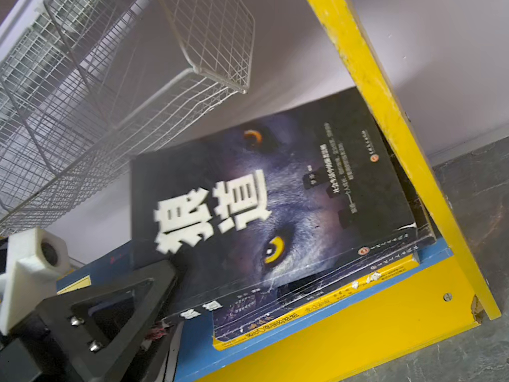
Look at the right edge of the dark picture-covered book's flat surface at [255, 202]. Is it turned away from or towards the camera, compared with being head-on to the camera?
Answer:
towards
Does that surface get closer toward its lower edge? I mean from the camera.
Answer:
yes
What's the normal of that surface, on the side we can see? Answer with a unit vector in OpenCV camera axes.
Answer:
x=-0.36, y=-0.51, z=-0.78
